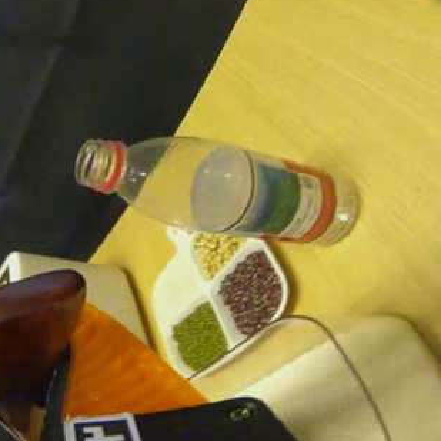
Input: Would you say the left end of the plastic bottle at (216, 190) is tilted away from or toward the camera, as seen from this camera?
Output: toward
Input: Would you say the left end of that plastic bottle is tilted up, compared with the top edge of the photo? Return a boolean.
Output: true
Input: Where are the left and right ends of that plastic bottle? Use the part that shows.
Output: (75, 162) and (355, 215)
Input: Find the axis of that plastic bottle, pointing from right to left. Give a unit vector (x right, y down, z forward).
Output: (-0.85, -0.18, -0.49)
